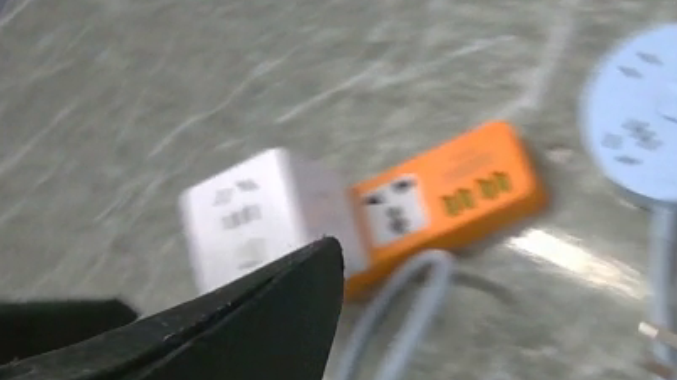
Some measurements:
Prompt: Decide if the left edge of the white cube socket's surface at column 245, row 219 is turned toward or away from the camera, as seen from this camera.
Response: Away

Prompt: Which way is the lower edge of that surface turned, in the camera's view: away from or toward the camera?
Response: Toward

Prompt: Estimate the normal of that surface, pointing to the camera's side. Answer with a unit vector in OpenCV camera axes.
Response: (-0.53, -0.21, -0.82)

